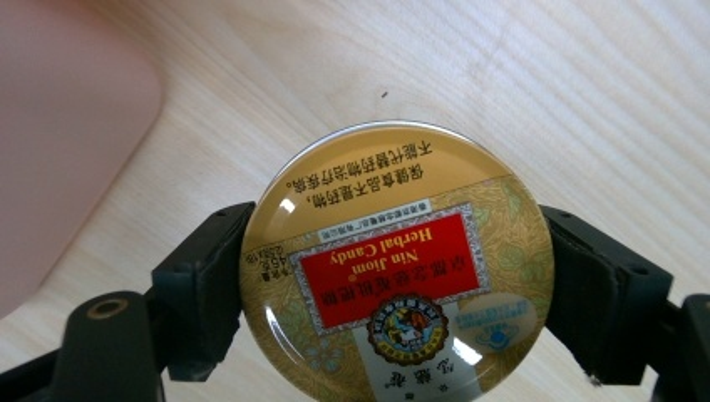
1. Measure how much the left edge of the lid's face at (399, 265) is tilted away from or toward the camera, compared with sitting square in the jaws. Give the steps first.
Normal (right, down, forward): (0.00, 0.19, -0.98)
Line between the fingertips: (1.00, 0.01, 0.01)
Result: 1 deg away from the camera
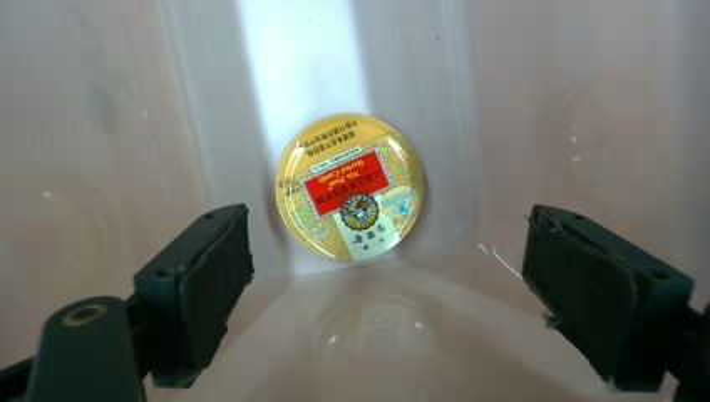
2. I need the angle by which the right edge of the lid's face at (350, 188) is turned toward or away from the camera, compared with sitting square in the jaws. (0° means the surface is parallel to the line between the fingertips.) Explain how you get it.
Normal (right, down, forward): (0.06, 0.10, -0.99)
Line between the fingertips: (1.00, 0.01, 0.01)
Result: 3 deg away from the camera
